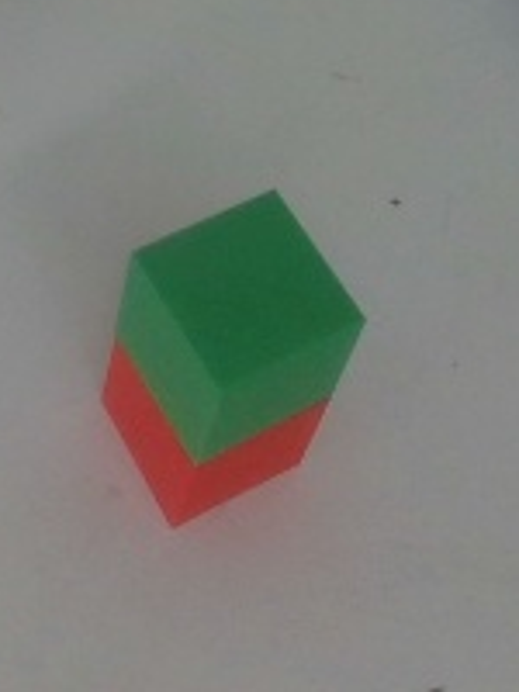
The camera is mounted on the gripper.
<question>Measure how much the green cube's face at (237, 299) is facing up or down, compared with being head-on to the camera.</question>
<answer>Up by 22 deg</answer>
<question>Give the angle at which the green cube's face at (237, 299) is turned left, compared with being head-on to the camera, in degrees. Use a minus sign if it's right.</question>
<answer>-8</answer>
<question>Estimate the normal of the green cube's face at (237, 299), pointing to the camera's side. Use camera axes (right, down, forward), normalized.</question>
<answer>[0.14, -0.35, -0.93]</answer>
